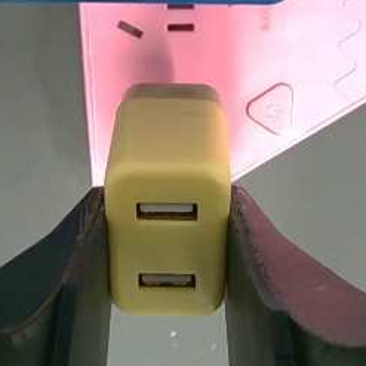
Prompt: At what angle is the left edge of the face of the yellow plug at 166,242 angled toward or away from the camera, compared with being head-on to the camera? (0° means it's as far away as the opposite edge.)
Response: toward by 1°

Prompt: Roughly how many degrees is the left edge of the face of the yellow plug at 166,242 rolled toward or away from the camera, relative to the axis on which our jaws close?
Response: toward by 1°

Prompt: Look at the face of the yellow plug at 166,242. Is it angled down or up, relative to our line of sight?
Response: down

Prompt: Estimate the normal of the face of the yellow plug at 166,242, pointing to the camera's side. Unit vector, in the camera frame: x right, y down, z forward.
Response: (0.04, 0.46, -0.89)

